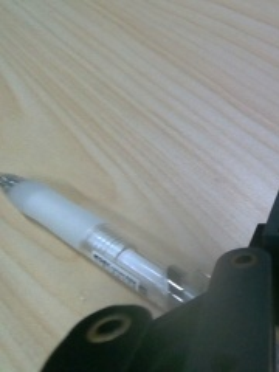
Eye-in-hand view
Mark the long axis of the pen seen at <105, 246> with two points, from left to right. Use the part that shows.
<0, 175> and <189, 304>
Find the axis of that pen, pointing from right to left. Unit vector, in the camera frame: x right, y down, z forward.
(-0.60, -0.39, 0.70)
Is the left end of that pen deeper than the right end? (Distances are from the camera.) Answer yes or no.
yes
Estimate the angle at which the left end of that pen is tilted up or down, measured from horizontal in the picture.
34° up
